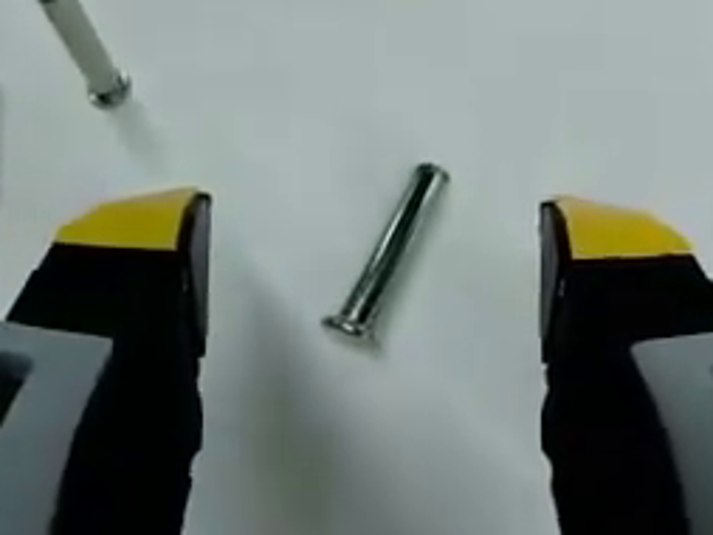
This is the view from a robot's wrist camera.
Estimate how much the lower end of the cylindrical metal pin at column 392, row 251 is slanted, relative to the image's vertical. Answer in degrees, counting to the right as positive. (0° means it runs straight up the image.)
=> -28
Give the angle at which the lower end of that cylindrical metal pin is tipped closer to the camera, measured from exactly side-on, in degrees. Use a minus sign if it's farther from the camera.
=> 17
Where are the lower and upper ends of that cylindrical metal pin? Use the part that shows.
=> column 345, row 335 and column 436, row 165
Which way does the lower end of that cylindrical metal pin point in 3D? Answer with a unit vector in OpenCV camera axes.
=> x=-0.46, y=0.86, z=-0.24
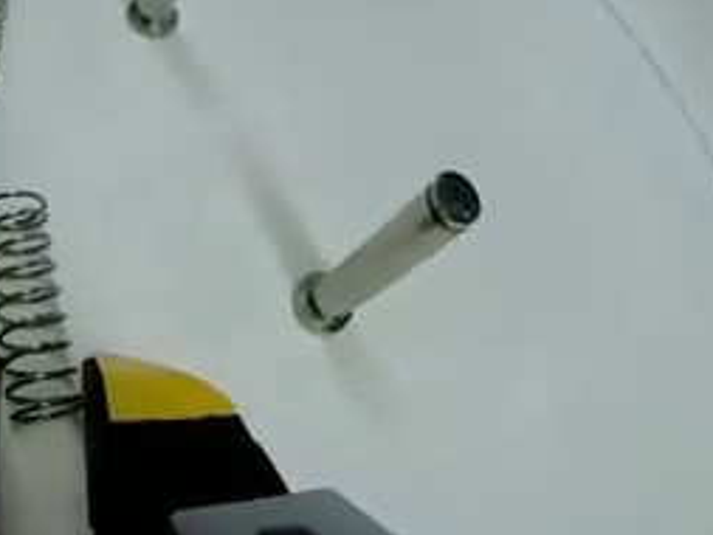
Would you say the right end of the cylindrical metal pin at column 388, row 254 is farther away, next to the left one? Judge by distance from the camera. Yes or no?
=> No
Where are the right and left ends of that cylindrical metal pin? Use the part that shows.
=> column 472, row 183 and column 300, row 320
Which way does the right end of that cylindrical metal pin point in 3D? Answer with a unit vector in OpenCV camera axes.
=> x=0.48, y=-0.36, z=-0.80
